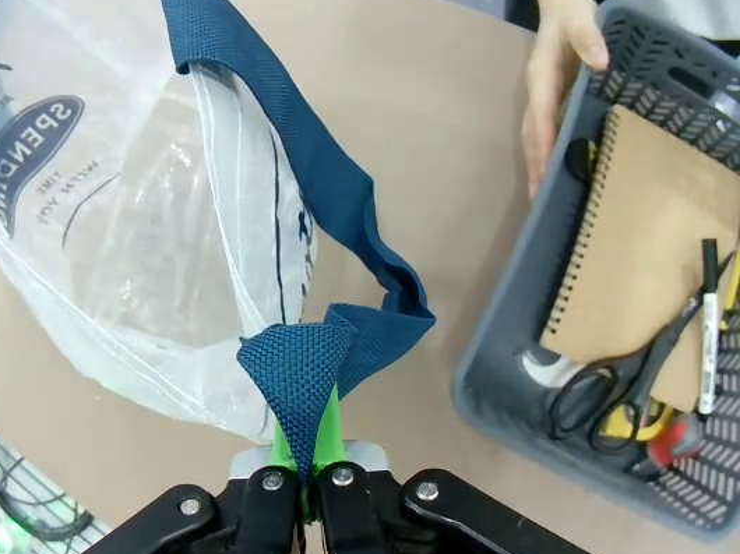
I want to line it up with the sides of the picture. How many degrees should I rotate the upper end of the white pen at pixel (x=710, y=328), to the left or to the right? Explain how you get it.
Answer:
Ends: upper (x=708, y=239); lower (x=704, y=416)
Result: turn it 1° left
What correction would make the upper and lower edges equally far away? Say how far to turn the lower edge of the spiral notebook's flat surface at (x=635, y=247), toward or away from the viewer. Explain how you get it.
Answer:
Normal (right, down, forward): (-0.16, -0.07, -0.99)
Result: turn it 8° away from the viewer
